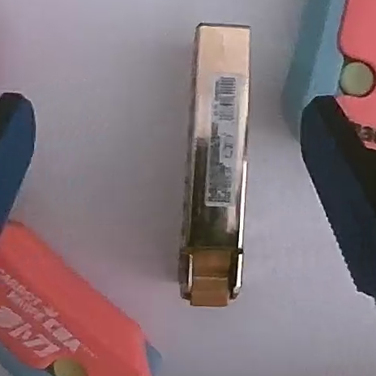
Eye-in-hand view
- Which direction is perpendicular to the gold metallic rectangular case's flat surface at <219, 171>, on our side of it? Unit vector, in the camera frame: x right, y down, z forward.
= [0.00, 0.02, -1.00]
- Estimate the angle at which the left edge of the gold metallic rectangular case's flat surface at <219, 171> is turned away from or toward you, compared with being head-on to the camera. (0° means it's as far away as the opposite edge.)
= 3 degrees toward
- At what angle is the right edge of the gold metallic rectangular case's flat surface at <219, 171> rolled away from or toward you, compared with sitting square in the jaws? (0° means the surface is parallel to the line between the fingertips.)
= 3 degrees toward
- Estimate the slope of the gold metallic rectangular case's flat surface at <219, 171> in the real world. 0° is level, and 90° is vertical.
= 3 degrees
